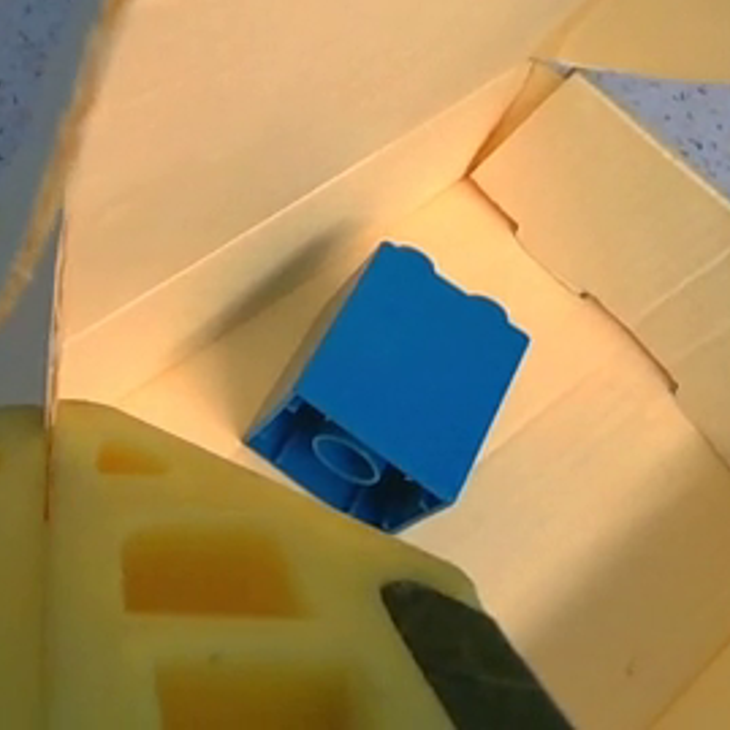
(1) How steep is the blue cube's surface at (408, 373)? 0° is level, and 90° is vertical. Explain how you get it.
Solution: Normal (right, down, forward): (0.40, -0.32, -0.86)
Up: (0.44, -0.29, -0.85)
Result: 2°
